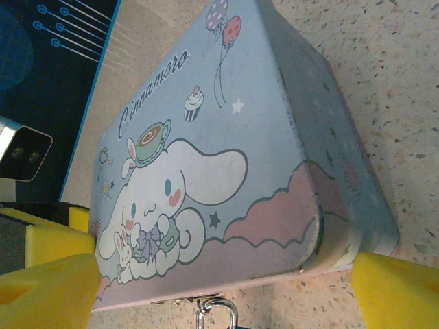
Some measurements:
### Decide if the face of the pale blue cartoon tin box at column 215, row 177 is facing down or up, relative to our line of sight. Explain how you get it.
Normal (right, down, forward): [-0.74, -0.22, -0.64]
Result: up

